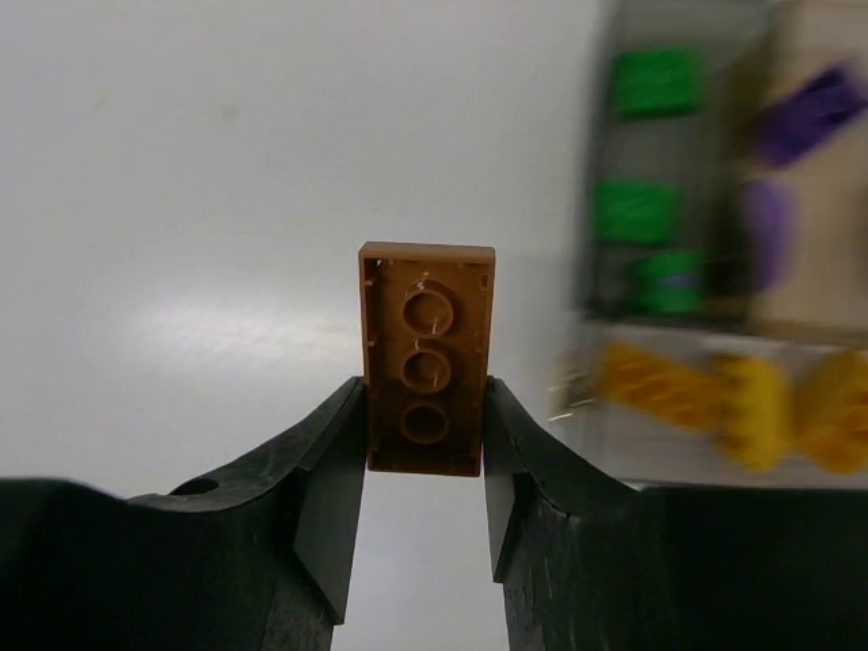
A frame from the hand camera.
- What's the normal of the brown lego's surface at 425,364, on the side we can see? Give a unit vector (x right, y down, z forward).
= x=-0.11, y=0.44, z=-0.89
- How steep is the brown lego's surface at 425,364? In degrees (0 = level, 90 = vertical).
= 25°
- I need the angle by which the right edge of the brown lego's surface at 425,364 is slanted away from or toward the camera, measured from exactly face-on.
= Toward the camera by 8°
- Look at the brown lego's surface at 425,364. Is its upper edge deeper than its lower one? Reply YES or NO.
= NO
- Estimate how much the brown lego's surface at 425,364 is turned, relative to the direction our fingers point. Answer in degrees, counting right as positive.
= -5
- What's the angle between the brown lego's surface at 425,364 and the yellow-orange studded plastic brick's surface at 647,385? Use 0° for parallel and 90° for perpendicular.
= 21°
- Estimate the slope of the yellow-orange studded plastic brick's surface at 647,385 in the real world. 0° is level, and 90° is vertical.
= 4°
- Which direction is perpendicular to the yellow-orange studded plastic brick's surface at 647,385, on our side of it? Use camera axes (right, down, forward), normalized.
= x=-0.03, y=0.10, z=-0.99
